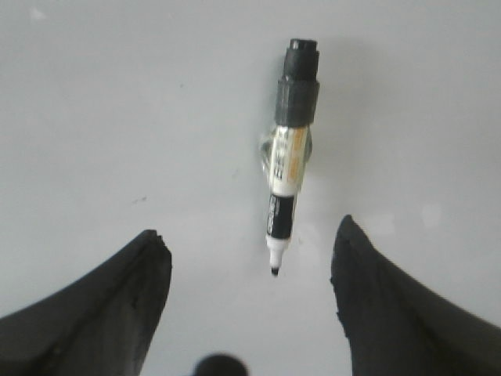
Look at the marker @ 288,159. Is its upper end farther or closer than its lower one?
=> closer
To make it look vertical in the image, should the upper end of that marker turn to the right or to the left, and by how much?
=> turn it 7 degrees left
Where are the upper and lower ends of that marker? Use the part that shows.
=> 304,39 and 273,275
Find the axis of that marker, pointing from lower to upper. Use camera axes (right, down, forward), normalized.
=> (0.08, -0.90, -0.43)
